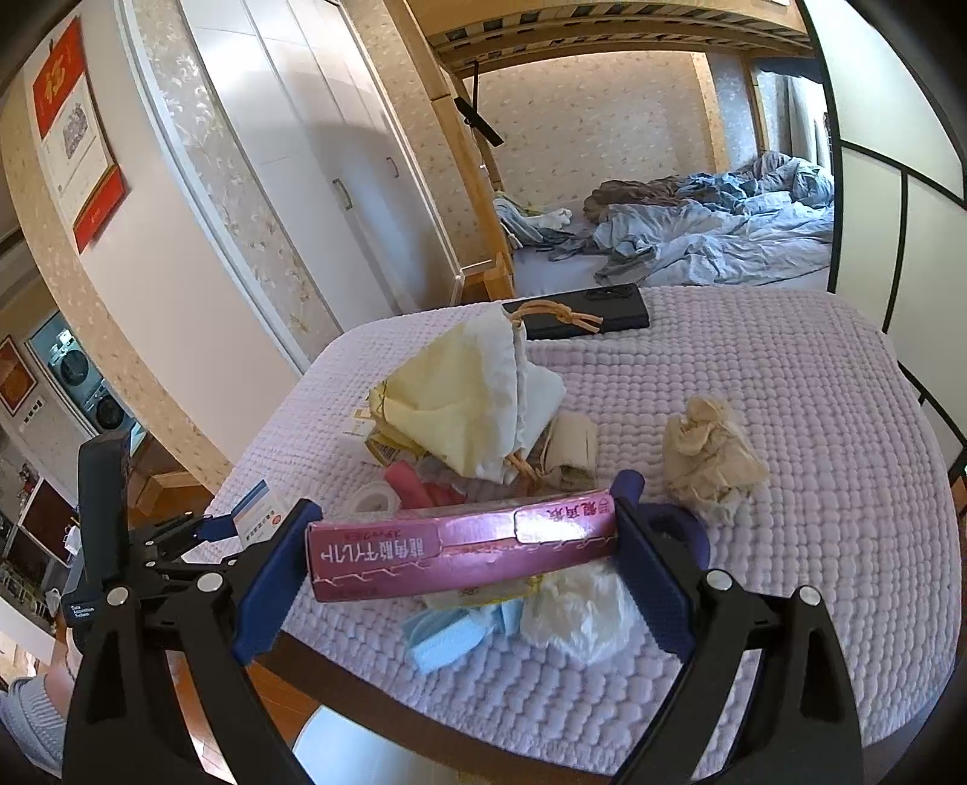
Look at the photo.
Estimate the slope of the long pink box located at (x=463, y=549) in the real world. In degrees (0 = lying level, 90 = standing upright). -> 23°.
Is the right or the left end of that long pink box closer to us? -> The left end.
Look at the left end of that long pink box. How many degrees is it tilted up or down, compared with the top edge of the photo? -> 7° down.
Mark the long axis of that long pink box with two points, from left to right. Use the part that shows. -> (x=307, y=560) and (x=617, y=520)
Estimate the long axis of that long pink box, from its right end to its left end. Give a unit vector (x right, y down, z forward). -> (-0.97, 0.07, -0.22)
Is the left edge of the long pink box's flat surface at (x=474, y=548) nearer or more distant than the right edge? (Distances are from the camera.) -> Nearer.
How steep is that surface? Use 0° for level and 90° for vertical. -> 44°.
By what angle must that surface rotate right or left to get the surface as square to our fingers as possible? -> Turn it 10° left.
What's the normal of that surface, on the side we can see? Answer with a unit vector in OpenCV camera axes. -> (0.20, -0.28, -0.94)
